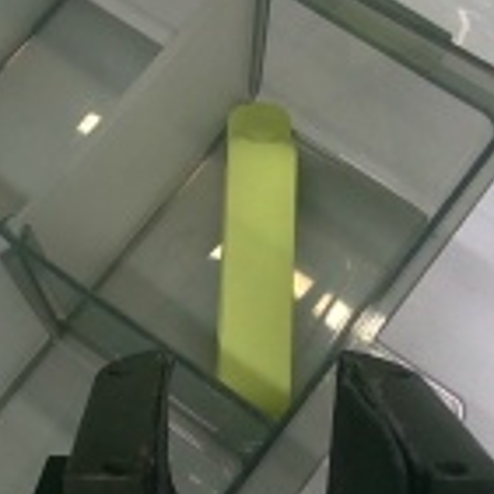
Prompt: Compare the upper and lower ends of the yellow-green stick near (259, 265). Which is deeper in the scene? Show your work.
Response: Ends: upper (262, 102); lower (255, 418)
Axis, lower to upper (right, down, forward): (0.02, -0.91, 0.42)
Result: upper

